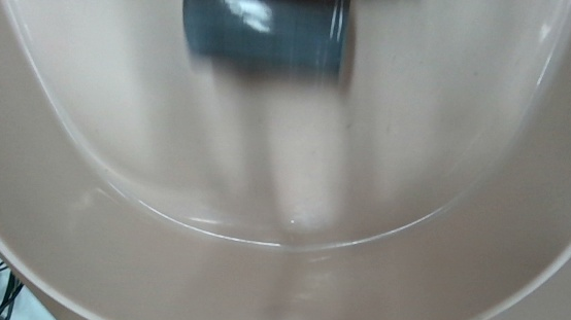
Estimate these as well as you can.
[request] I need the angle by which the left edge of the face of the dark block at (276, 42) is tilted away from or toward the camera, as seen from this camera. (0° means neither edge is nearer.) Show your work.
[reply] Normal (right, down, forward): x=-0.06, y=0.42, z=-0.91
Result: Away by 5°.
